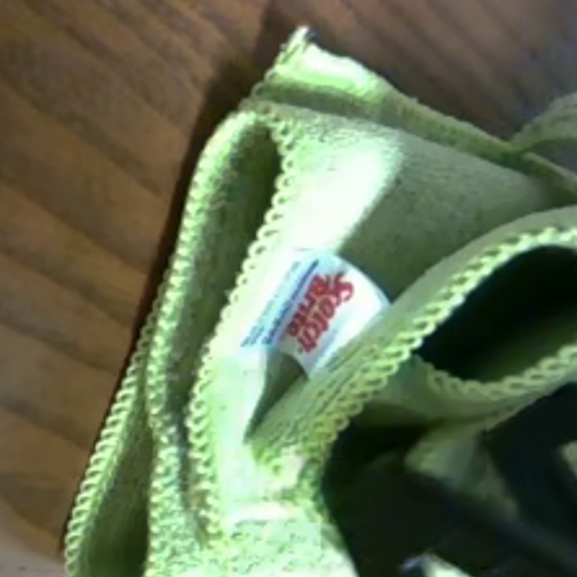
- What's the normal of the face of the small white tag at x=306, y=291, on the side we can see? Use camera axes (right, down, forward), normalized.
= (0.43, 0.20, -0.88)
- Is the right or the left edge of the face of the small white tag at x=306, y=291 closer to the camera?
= the left edge
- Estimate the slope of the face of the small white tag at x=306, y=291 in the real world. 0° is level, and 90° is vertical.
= 28°
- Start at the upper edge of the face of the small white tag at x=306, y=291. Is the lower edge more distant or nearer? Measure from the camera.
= more distant
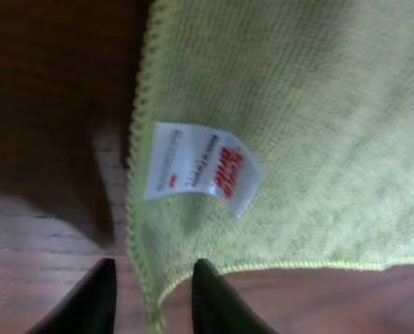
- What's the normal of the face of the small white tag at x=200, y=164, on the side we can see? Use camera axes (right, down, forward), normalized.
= (0.46, 0.48, -0.75)
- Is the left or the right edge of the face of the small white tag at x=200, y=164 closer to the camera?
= the left edge
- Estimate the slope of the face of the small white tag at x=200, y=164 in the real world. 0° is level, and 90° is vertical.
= 5°
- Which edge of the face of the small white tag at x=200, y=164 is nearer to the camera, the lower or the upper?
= the upper edge
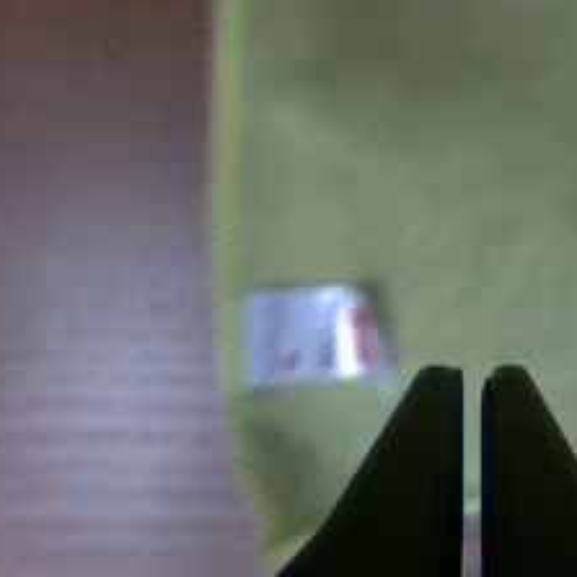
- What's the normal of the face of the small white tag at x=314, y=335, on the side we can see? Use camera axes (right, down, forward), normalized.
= (-0.02, 0.32, -0.95)
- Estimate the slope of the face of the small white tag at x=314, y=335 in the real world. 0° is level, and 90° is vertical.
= 0°
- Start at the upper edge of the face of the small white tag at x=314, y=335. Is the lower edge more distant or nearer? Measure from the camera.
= more distant
